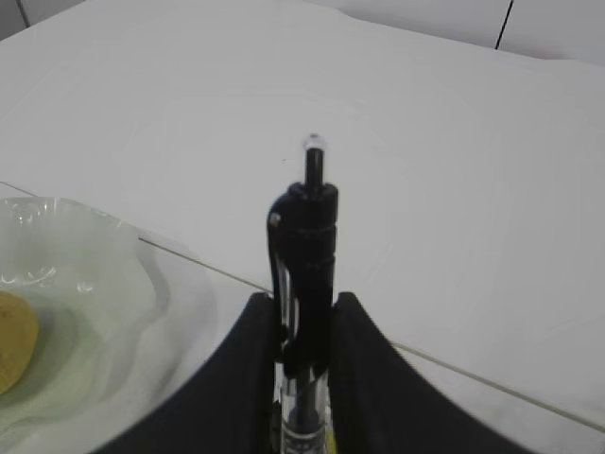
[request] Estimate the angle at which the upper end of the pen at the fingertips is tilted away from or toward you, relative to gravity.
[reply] 23° away.
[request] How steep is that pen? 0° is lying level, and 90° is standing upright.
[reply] 67°.
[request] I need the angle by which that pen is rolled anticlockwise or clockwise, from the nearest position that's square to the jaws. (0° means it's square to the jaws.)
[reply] 0°.
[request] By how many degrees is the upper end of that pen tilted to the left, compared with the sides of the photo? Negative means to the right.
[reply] 0
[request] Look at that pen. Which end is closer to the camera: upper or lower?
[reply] Upper.
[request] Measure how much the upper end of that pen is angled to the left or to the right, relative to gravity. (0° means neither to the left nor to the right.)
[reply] 1° left.
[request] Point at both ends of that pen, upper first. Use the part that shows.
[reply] 304,135 and 302,453
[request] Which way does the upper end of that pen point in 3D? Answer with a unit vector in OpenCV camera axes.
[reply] (0.00, -0.92, -0.38)
